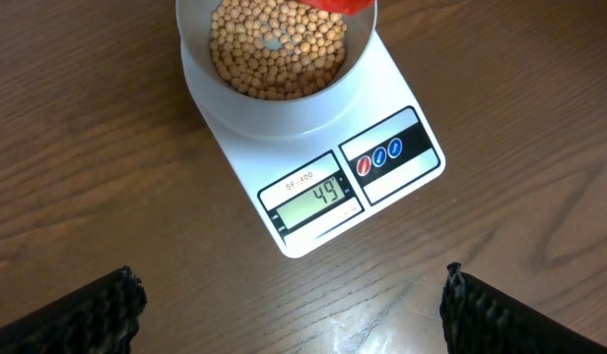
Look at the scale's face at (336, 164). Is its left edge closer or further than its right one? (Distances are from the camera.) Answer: closer
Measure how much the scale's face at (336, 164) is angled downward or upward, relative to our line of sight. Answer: 0°
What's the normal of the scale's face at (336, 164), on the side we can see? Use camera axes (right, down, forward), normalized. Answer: x=0.12, y=0.03, z=-0.99
